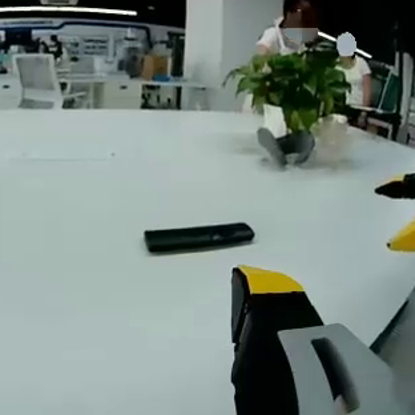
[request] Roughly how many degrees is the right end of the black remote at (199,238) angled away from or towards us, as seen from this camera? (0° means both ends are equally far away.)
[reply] 23 degrees away
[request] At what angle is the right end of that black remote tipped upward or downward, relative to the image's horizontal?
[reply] 6 degrees up
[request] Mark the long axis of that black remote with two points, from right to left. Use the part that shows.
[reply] (253,231) and (144,242)
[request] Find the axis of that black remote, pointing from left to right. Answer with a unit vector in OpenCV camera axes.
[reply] x=0.91, y=-0.04, z=0.41
